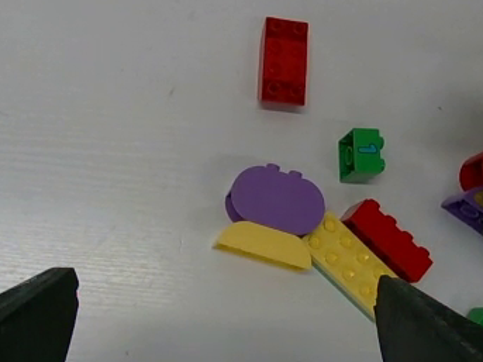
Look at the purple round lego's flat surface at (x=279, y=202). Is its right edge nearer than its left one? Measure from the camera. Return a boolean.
False
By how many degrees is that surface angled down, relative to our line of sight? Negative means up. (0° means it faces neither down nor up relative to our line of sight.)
-11
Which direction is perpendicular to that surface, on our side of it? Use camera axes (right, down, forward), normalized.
x=0.16, y=-0.22, z=-0.96
